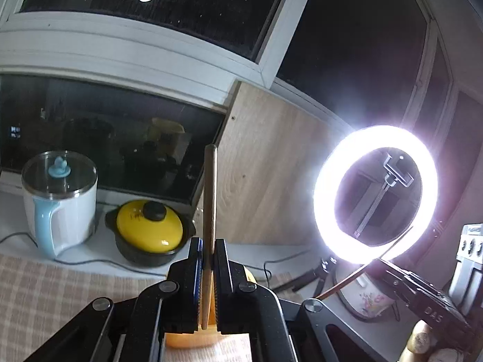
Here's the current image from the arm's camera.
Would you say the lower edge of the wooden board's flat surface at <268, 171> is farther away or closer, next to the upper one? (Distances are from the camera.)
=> farther away
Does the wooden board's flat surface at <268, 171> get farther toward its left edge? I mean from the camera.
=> no
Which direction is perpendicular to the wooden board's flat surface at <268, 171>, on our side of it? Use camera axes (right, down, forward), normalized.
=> [0.41, 0.42, -0.81]
